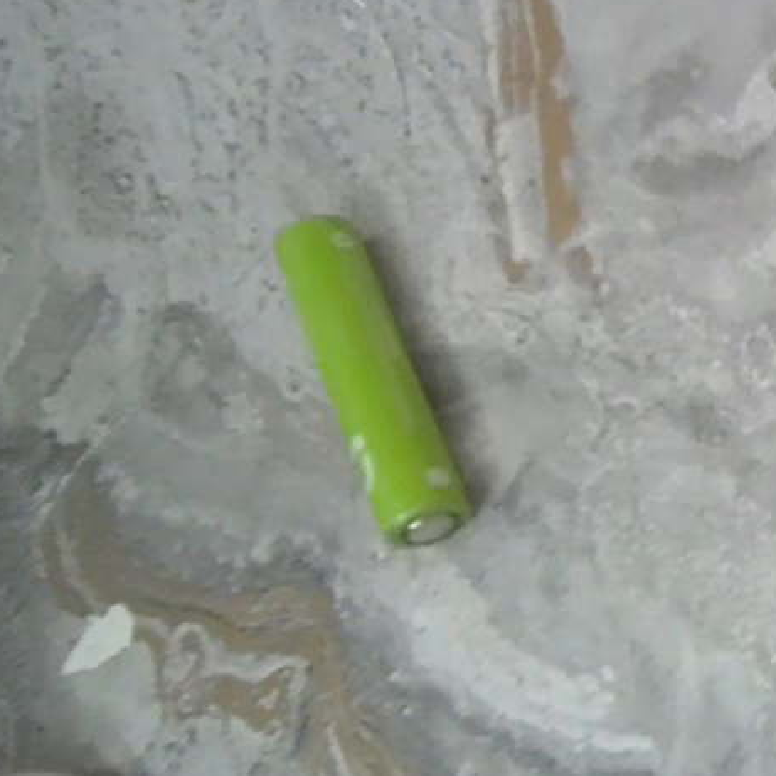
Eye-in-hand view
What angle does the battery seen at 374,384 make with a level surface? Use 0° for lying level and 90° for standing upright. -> 2 degrees
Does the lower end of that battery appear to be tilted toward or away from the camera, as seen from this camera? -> toward the camera
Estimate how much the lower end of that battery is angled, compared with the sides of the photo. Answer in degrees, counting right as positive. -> 22
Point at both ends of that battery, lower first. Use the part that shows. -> 437,540 and 308,218
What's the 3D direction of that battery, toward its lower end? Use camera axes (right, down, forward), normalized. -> (0.29, 0.79, -0.53)
